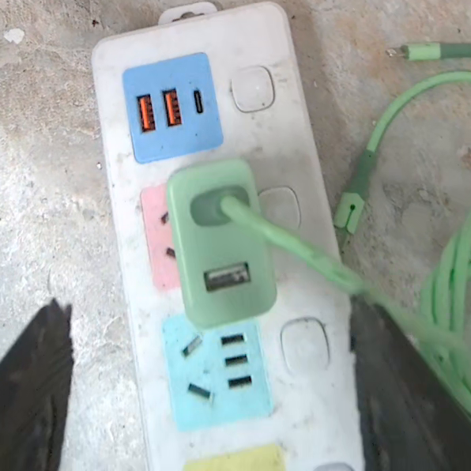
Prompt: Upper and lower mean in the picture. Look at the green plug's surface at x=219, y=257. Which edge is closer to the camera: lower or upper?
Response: The upper edge.

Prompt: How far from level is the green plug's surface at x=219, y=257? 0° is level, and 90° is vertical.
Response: 8°.

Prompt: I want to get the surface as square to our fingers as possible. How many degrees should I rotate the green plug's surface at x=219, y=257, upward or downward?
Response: Turn it 37° downward.

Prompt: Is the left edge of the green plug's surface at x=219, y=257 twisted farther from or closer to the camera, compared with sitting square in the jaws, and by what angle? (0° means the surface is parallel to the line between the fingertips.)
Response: 3° closer to the camera.

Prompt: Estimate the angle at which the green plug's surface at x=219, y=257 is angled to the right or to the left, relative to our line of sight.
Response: 5° to the right.

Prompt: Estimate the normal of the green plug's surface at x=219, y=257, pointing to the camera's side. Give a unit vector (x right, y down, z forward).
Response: x=0.11, y=0.17, z=-0.98

